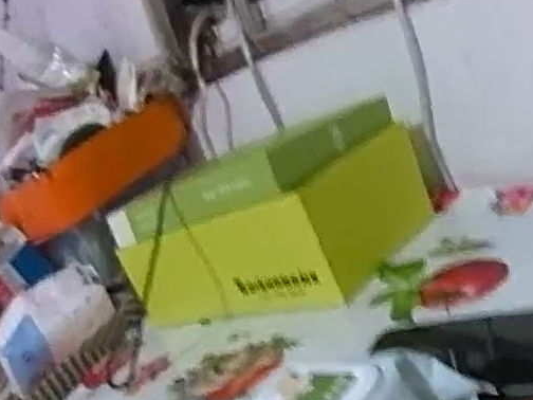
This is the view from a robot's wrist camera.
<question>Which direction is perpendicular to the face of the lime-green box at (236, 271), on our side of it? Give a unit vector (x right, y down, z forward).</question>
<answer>x=-0.60, y=0.46, z=-0.65</answer>
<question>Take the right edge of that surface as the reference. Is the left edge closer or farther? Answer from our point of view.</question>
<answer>farther</answer>
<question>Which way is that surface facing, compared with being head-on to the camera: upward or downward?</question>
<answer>downward</answer>
